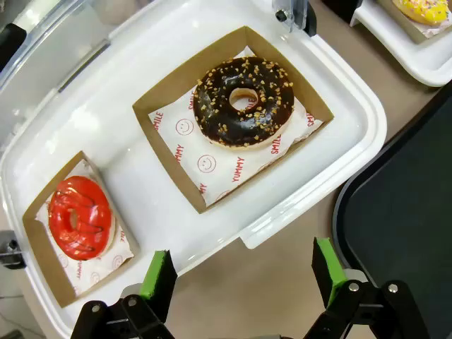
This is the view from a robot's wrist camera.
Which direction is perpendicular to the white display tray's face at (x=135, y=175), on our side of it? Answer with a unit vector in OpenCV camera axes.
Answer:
(-0.20, -0.15, -0.97)
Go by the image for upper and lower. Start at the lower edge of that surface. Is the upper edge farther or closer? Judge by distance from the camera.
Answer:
Farther
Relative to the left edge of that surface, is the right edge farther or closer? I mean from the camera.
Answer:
Closer
